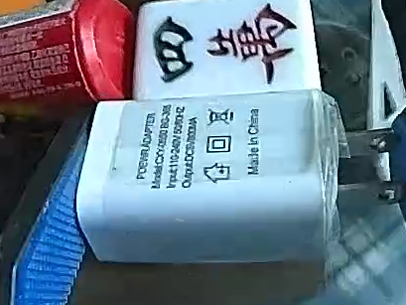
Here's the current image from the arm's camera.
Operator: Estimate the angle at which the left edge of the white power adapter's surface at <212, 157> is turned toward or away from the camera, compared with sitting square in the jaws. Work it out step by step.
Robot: Normal (right, down, forward): x=-0.17, y=-0.54, z=-0.82
Line between the fingertips: x=1.00, y=0.02, z=-0.08
Result: 6 degrees away.
